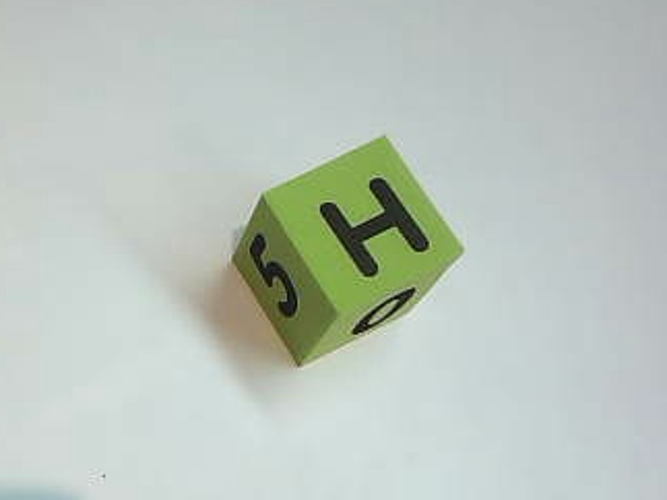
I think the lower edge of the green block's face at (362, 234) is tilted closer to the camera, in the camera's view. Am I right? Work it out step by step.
Normal (right, down, forward): x=0.29, y=-0.43, z=-0.85
Result: yep
